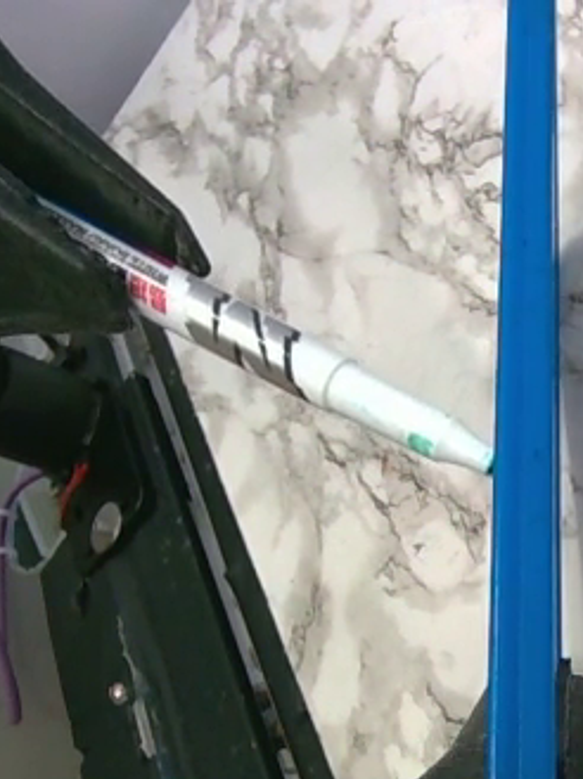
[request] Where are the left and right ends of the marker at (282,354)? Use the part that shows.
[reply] (32,220) and (492,467)
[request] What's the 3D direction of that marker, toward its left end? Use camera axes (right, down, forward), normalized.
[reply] x=-0.77, y=-0.41, z=0.49
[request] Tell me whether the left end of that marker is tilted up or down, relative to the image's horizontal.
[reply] up
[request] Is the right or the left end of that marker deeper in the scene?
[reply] left
